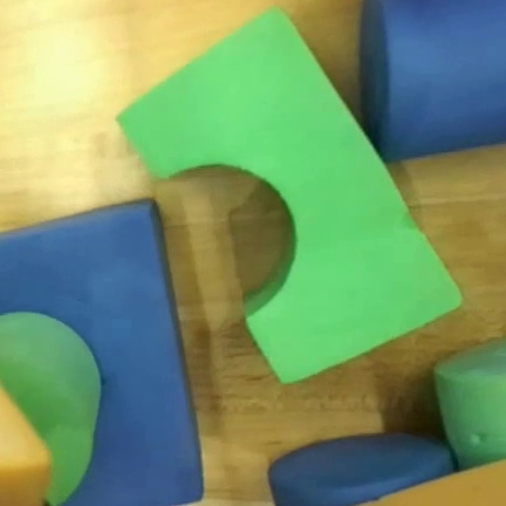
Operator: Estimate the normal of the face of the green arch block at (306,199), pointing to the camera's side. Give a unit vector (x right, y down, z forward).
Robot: (-0.01, 0.12, -0.99)
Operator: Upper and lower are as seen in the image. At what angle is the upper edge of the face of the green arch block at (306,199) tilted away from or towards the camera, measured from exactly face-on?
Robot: 4 deg towards the camera.
